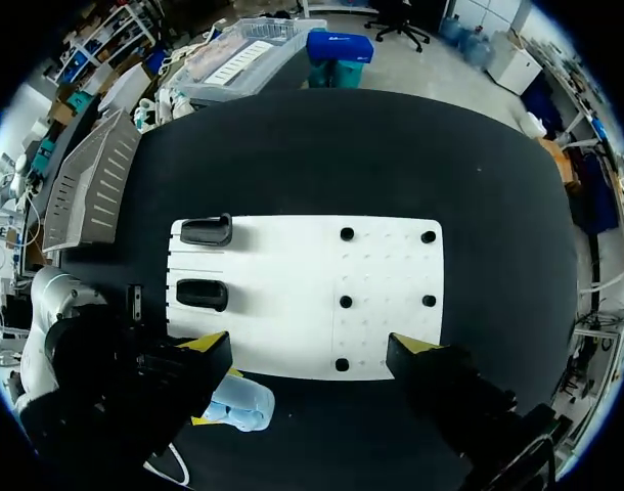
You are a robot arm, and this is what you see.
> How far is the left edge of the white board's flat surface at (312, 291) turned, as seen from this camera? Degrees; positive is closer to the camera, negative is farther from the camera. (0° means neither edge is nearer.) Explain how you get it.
Normal (right, down, forward): (-0.09, -0.17, -0.98)
Result: -5
